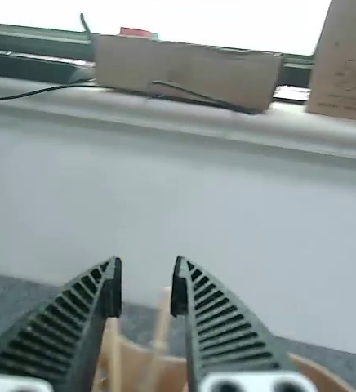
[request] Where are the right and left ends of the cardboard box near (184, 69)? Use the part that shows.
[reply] (277, 82) and (93, 56)
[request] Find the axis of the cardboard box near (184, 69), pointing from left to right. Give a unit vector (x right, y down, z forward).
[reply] (0.96, 0.22, -0.16)
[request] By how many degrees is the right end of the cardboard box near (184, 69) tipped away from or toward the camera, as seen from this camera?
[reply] 13° toward
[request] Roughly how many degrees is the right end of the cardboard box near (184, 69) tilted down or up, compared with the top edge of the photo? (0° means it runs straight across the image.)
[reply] 8° down
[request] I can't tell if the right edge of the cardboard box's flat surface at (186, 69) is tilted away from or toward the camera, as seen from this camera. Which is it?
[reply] toward
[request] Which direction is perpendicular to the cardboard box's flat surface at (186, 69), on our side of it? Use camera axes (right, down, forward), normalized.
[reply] (-0.24, 0.41, -0.88)
